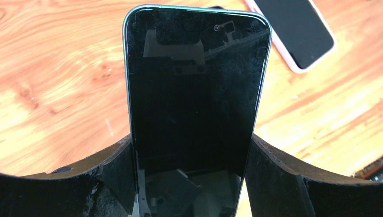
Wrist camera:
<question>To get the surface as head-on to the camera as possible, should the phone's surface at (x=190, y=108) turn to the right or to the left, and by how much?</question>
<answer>Turn it 4 degrees left</answer>
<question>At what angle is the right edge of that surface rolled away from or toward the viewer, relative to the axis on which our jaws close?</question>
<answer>5 degrees away</answer>
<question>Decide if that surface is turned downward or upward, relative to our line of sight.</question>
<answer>Down</answer>
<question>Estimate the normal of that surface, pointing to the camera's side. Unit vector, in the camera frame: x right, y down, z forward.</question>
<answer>(0.07, 0.38, -0.92)</answer>
